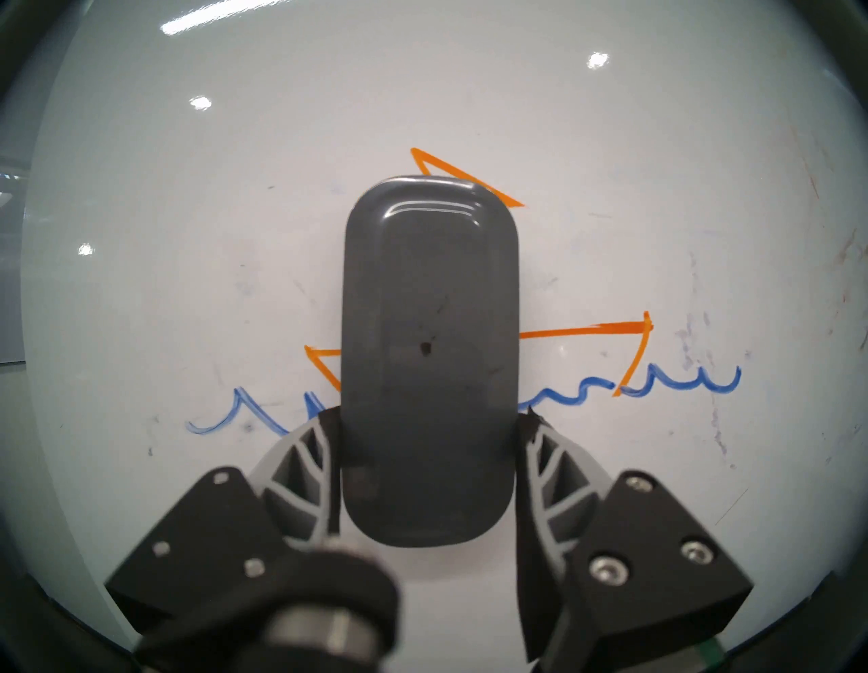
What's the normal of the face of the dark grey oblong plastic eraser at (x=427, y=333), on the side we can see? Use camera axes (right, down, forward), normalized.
[0.09, -0.05, -0.99]
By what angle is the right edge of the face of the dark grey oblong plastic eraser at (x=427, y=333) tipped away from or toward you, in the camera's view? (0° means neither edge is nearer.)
4° away from me.
